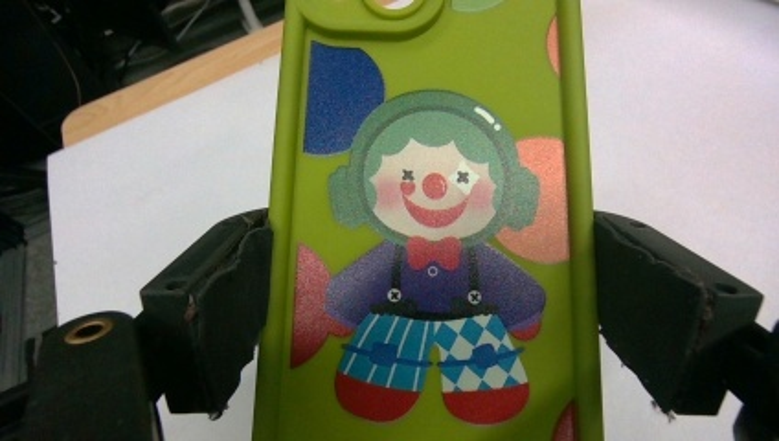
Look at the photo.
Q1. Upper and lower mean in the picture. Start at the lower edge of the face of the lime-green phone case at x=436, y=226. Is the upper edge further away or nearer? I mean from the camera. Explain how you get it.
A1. Normal (right, down, forward): [-0.02, -0.16, -0.99]
Result: further away

